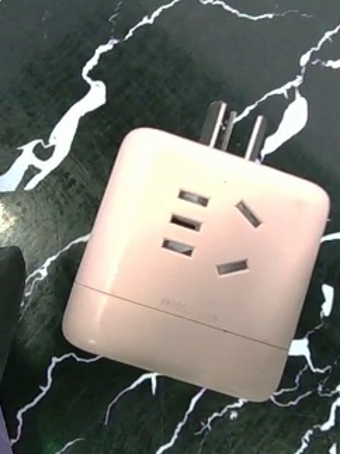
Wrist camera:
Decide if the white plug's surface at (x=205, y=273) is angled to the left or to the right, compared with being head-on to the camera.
Right.
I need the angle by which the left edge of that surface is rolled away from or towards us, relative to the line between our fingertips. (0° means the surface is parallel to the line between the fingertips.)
Towards by 8 degrees.
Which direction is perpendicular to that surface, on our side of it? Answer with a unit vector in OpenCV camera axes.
x=0.12, y=-0.03, z=-0.99
